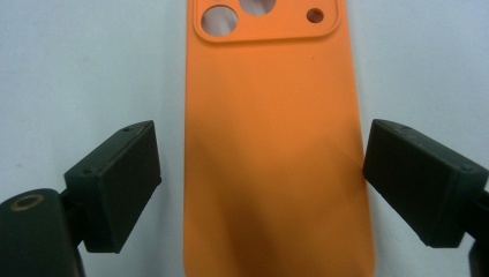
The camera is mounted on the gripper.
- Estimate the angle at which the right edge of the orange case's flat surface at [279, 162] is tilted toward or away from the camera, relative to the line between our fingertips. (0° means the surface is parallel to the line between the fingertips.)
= 4 degrees toward
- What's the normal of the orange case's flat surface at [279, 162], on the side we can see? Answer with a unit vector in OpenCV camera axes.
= x=-0.07, y=-0.19, z=-0.98
